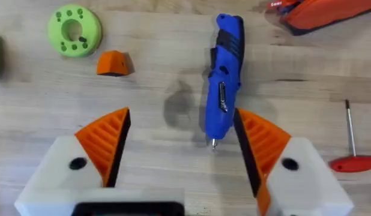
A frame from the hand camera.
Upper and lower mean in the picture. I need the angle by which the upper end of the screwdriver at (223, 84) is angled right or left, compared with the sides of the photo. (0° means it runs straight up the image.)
9° right

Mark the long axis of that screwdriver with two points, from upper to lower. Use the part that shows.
(234, 14) and (213, 149)

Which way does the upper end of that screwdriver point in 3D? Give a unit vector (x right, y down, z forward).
(0.14, -0.99, -0.06)

